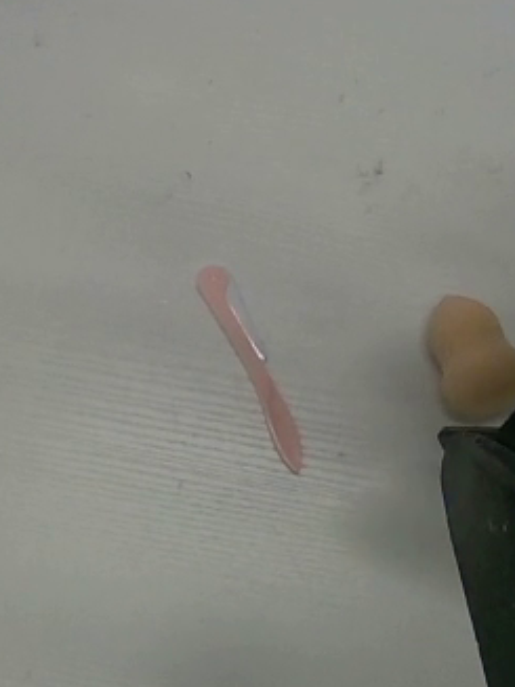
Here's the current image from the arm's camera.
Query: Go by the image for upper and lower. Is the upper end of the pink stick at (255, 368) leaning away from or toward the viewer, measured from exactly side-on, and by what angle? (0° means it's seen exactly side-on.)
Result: 12° away from the viewer
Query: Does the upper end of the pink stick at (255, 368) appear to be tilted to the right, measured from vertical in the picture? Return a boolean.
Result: False
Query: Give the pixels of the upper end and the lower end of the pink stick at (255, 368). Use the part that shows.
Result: (207, 266) and (304, 471)
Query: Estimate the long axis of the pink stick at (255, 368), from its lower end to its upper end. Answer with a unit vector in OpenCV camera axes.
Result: (-0.42, -0.88, 0.23)
